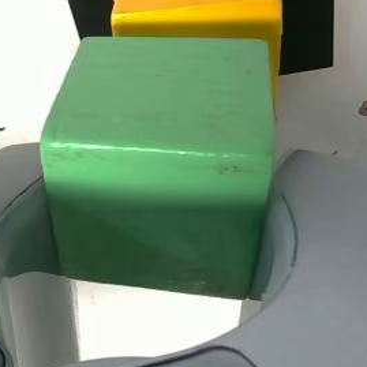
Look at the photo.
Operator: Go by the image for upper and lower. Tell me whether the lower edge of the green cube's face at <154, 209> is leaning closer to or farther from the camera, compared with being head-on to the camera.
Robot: farther
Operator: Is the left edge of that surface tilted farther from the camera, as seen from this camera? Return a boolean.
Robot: true
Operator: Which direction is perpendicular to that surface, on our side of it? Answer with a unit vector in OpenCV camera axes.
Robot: x=-0.07, y=0.56, z=-0.83
